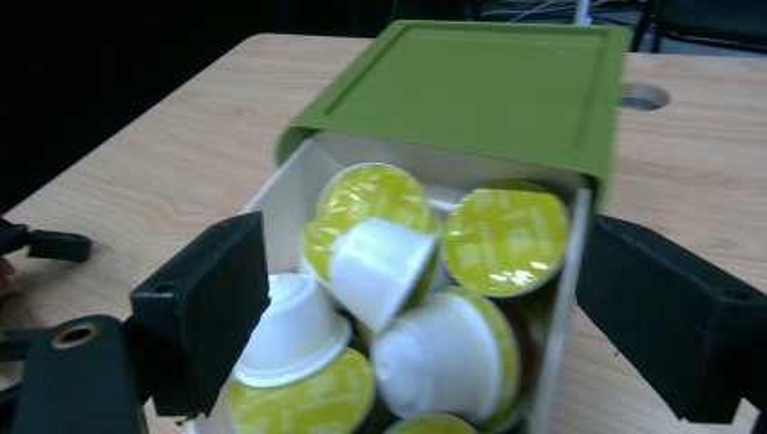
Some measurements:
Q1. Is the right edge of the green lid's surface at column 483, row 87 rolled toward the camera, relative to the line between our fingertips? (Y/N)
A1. Y

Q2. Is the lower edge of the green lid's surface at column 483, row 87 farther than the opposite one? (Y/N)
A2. N

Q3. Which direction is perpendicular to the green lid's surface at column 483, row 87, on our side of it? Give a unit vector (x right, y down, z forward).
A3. x=-0.16, y=-0.67, z=-0.72

